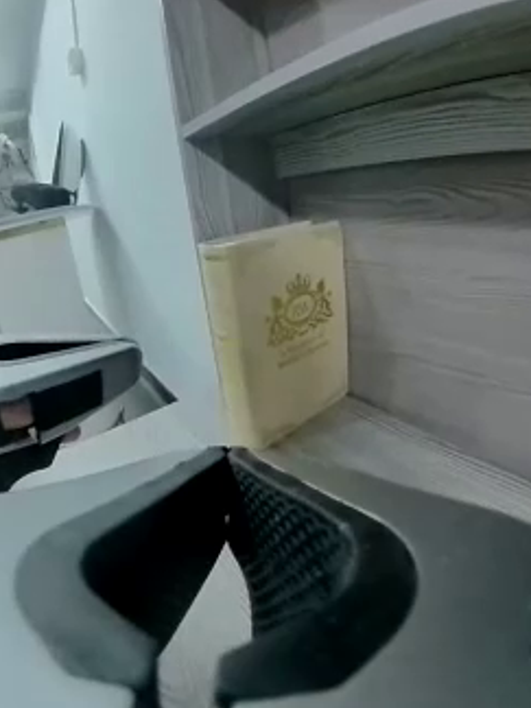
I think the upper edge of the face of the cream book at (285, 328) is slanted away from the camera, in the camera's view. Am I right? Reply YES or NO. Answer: NO
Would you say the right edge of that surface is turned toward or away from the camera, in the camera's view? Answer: away from the camera
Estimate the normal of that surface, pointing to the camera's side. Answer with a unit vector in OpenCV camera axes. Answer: [0.62, 0.30, -0.72]
